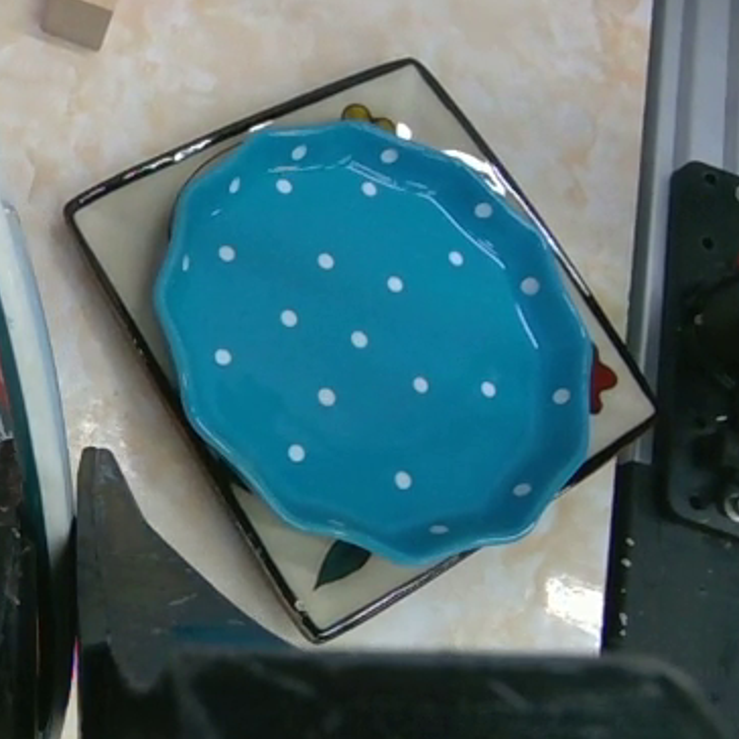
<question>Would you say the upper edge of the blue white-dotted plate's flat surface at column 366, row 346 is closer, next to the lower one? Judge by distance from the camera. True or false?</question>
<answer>false</answer>
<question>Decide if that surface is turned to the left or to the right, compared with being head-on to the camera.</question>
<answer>to the right</answer>
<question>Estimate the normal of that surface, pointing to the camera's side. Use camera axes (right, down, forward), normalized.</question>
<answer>[0.49, -0.33, -0.81]</answer>
